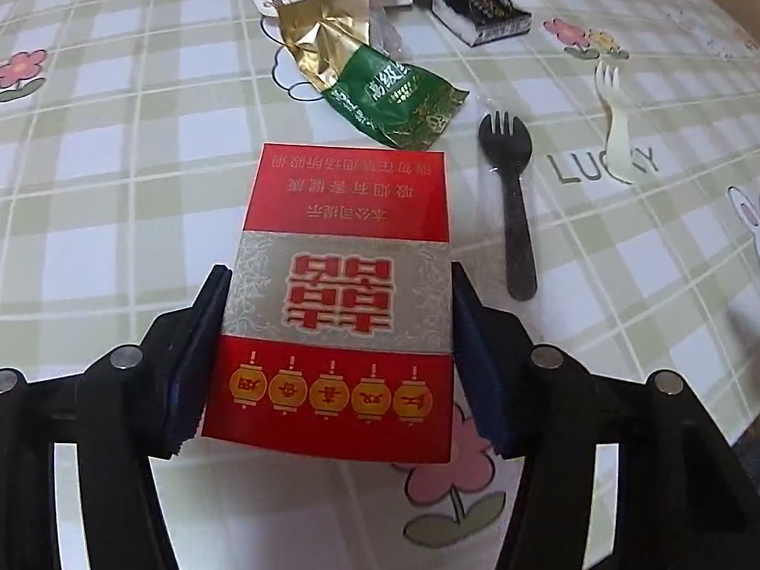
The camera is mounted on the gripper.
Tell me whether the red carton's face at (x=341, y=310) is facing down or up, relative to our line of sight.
Up
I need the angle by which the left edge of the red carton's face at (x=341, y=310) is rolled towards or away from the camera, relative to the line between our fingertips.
1° towards
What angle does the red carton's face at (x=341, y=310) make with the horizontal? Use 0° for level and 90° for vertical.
4°
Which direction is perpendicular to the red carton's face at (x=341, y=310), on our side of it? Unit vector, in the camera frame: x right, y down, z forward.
[0.11, -0.44, -0.89]
